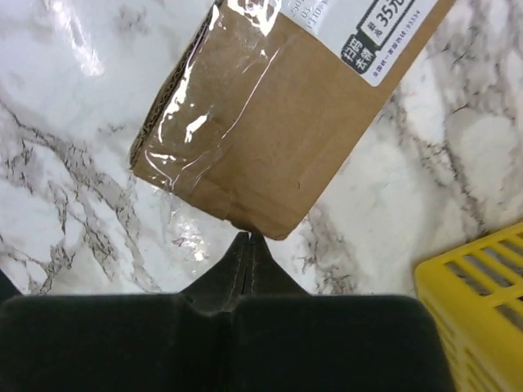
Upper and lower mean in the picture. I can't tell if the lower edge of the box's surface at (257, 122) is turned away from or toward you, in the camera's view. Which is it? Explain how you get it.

Normal (right, down, forward): x=0.09, y=0.37, z=-0.92
Result: away

